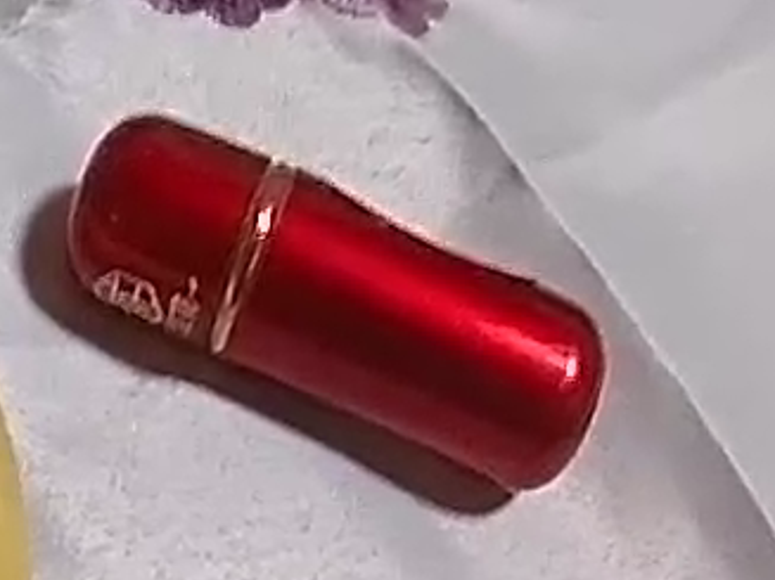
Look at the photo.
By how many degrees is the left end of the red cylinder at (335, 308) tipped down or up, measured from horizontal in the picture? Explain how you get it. Ends: left (73, 194); right (589, 431)
Result: up by 25 degrees
